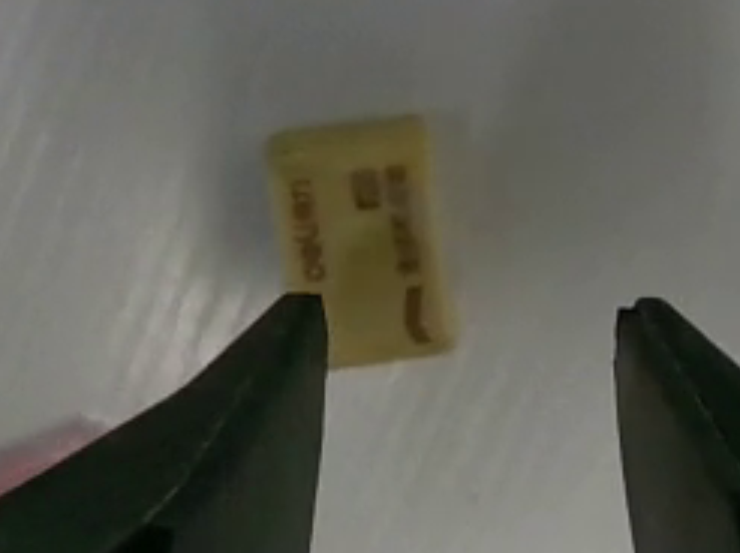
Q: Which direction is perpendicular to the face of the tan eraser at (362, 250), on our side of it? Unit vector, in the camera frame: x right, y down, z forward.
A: [0.04, 0.33, -0.94]
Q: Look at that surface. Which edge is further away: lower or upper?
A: lower
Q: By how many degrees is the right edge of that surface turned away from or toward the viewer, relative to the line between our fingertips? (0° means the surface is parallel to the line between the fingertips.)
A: away by 7°
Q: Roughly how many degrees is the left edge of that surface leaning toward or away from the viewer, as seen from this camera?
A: toward by 2°
